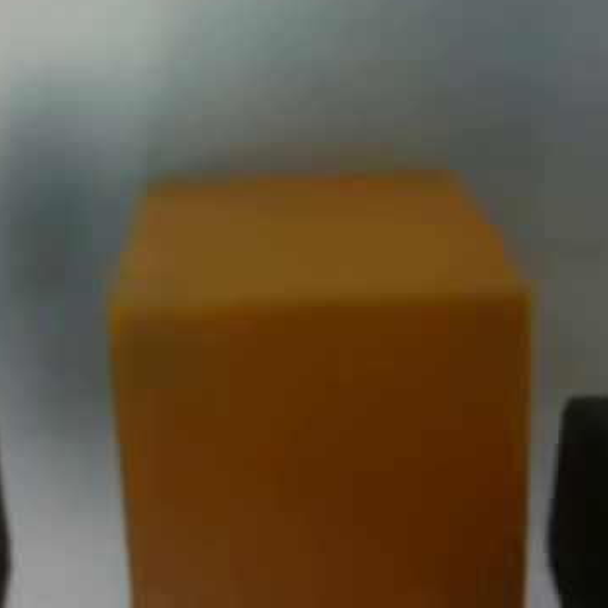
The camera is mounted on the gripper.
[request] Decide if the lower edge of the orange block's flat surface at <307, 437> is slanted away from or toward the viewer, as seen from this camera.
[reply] away from the viewer
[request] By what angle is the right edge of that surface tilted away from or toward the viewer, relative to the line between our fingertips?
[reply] 0 degrees
